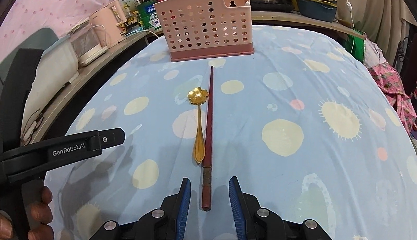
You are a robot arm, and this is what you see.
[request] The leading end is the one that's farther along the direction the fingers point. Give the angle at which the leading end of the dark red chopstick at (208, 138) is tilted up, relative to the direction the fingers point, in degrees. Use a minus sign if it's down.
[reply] 37
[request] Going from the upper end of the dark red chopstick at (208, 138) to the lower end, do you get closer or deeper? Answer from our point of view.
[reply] closer
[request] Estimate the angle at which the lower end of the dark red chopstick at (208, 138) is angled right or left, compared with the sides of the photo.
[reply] left by 3°
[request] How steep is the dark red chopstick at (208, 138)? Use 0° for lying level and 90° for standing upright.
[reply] 1°
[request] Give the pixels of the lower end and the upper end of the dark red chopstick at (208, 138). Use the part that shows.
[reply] (205, 211) and (212, 66)
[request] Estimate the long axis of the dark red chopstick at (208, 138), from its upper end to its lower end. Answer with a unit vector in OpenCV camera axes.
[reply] [-0.04, 0.69, -0.72]
